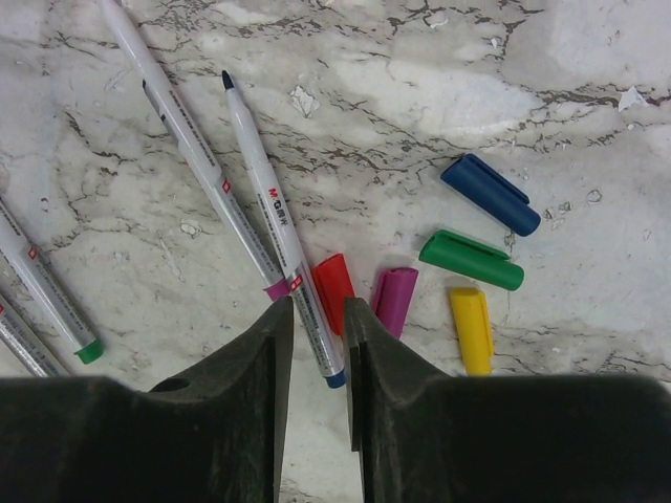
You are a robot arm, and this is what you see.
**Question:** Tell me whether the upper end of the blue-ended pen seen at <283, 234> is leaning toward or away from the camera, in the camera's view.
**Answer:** Toward.

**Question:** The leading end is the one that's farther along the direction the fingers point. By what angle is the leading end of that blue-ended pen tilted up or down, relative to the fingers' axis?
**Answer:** 55° up.

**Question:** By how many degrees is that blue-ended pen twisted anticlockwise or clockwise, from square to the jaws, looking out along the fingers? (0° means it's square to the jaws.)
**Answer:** 21° anticlockwise.

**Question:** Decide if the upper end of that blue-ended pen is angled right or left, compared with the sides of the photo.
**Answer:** Left.

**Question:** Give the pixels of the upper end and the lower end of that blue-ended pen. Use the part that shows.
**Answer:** <225, 71> and <338, 387>

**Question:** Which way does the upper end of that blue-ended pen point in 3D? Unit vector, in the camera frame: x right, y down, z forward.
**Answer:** (-0.30, -0.92, -0.26)

